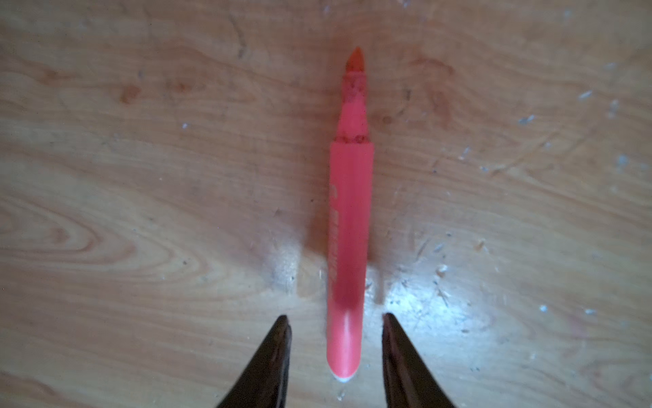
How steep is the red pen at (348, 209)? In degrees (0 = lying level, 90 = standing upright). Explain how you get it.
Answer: Ends: lower (342, 381); upper (355, 47)
Axis, upper to lower (right, down, forward): x=-0.02, y=0.97, z=0.25
Up: x=-0.11, y=0.33, z=-0.94
Result: 5 degrees
